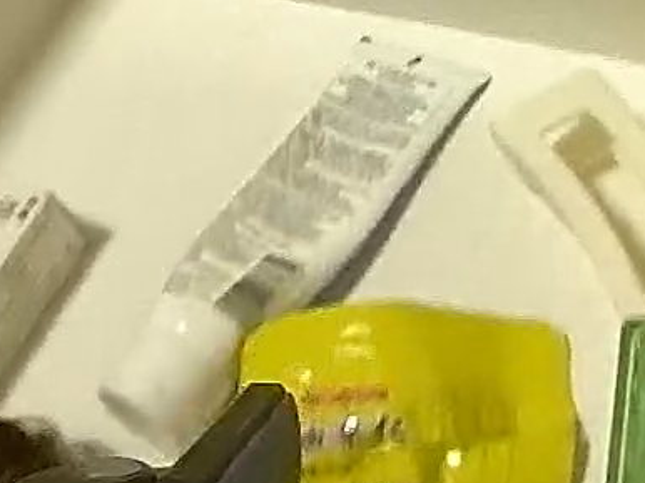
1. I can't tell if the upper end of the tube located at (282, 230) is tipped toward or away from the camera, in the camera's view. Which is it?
away
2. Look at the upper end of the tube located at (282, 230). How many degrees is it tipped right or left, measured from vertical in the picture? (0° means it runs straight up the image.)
right by 40°
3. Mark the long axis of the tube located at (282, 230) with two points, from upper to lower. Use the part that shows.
(444, 40) and (124, 421)
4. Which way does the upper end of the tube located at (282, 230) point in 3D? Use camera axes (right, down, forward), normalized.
[0.55, -0.67, 0.50]
